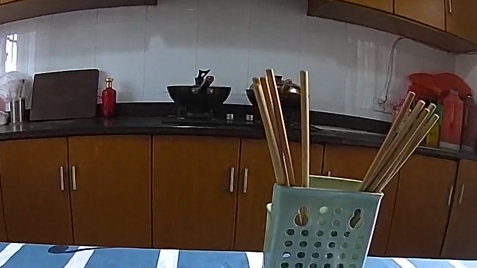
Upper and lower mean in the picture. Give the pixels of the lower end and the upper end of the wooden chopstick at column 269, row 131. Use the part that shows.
column 282, row 186 and column 255, row 78
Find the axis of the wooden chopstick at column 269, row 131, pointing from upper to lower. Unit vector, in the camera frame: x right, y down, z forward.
x=0.25, y=0.86, z=0.44
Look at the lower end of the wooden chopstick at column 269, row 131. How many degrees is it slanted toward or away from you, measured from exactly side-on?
away from me by 27°
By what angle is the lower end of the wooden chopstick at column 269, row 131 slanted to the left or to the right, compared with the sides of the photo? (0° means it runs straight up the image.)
to the right by 14°
